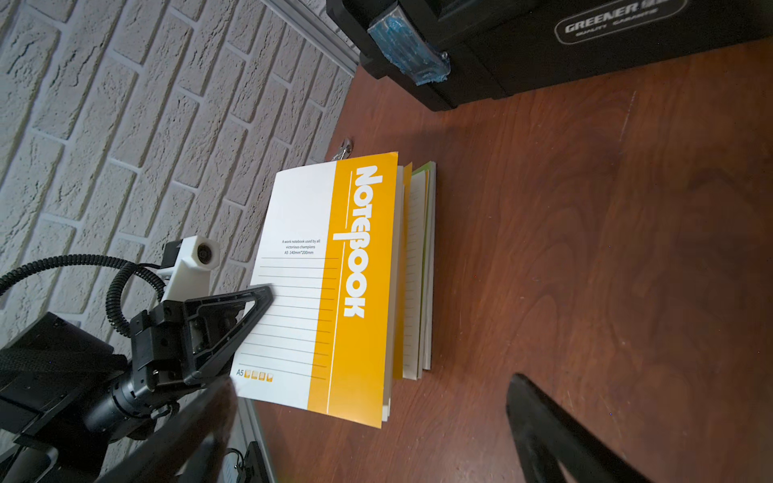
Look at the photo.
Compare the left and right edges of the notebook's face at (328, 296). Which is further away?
left
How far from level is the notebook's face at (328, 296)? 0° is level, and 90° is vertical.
27°
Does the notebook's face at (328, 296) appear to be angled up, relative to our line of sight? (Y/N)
Y
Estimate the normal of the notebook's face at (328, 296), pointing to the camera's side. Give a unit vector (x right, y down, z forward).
[-0.35, -0.29, -0.89]
